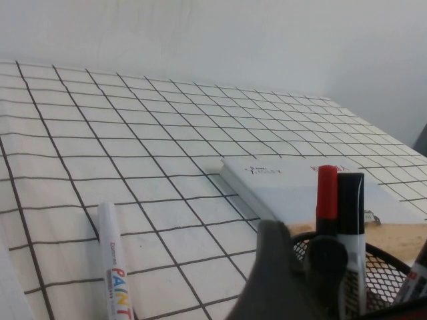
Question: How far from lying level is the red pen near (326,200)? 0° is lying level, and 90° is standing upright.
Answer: 59°

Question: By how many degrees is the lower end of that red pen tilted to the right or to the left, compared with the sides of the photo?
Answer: 0°

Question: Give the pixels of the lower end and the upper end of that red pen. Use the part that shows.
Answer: (326,235) and (327,165)

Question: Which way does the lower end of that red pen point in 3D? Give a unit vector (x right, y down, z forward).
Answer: [0.00, 1.00, 0.01]

